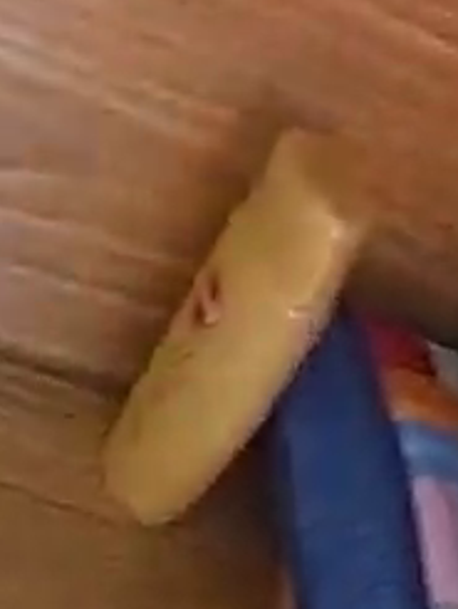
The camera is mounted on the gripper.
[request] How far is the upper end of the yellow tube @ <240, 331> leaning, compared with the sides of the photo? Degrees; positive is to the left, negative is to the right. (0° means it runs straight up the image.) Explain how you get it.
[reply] Ends: upper <340, 145>; lower <130, 512>
Result: -30
